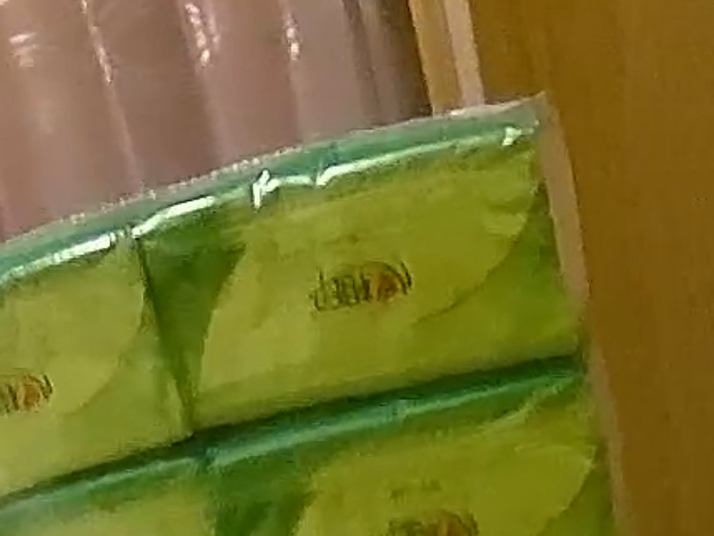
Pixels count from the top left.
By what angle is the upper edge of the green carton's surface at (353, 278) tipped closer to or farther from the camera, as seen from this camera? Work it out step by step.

Normal (right, down, forward): x=-0.19, y=0.12, z=-0.97
Result: Closer to the camera by 8°

